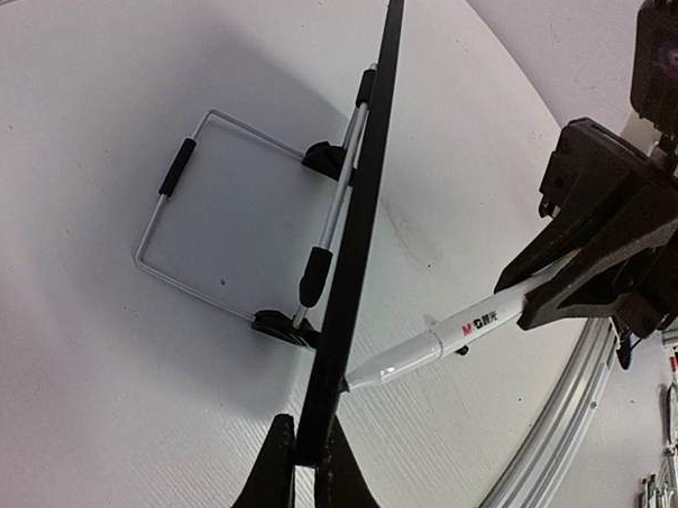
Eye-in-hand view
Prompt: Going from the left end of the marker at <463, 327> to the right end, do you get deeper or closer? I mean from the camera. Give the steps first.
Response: Ends: right <579, 253>; left <341, 389>
Axis, left to right (right, down, forward): x=0.89, y=-0.34, z=0.30
Result: deeper

